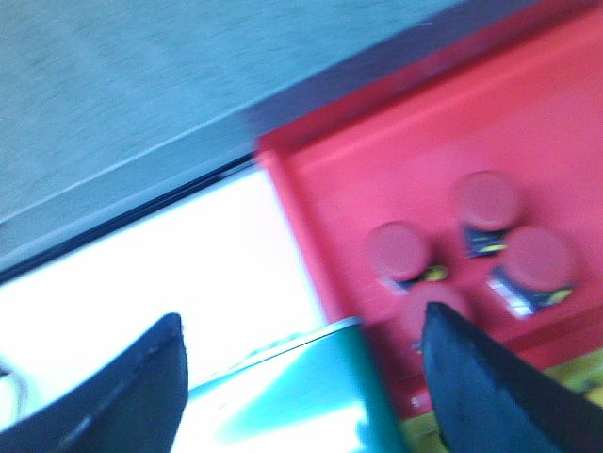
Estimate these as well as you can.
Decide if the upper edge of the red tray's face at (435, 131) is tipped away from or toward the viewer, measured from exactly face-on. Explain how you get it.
Normal (right, down, forward): (-0.28, -0.29, -0.91)
Result: away from the viewer
